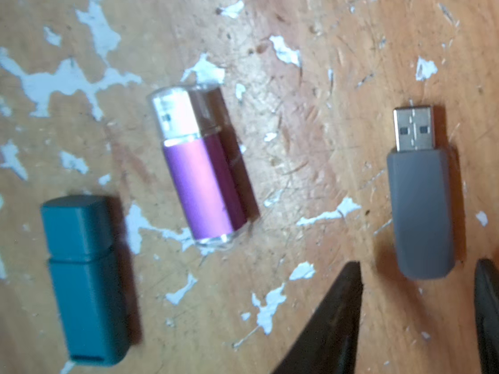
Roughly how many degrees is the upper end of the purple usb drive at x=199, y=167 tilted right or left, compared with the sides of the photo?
19° left
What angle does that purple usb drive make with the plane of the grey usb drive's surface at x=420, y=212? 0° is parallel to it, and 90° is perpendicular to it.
2°
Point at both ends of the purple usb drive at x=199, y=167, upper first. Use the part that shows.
x=172, y=86 and x=226, y=246
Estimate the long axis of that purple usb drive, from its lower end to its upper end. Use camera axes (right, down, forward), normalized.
(-0.33, -0.93, -0.17)
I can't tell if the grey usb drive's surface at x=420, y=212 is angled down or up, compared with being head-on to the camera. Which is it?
down
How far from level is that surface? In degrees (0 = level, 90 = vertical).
3°
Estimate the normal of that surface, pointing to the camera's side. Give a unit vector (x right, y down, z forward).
(-0.46, 0.35, -0.82)
